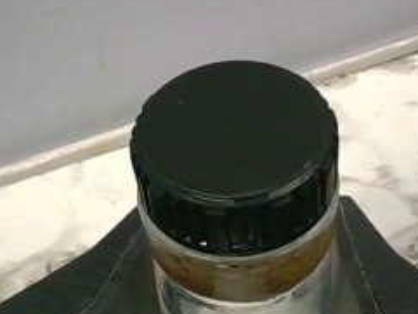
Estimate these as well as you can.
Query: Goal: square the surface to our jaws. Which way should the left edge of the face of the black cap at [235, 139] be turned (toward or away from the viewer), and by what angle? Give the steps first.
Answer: Normal (right, down, forward): (-0.03, -0.73, -0.68)
Line between the fingertips: (0.99, 0.00, -0.11)
Result: Turn it 2° away from the viewer.
